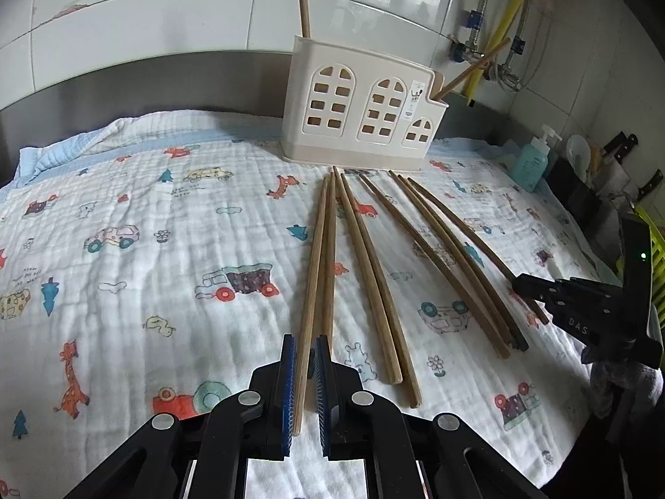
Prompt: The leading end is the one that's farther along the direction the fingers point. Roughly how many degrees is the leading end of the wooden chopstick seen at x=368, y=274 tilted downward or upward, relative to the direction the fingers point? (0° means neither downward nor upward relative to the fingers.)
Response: Up by 35°

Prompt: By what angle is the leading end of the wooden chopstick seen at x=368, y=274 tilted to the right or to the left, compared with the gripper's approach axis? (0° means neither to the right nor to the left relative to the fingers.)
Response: Left by 6°

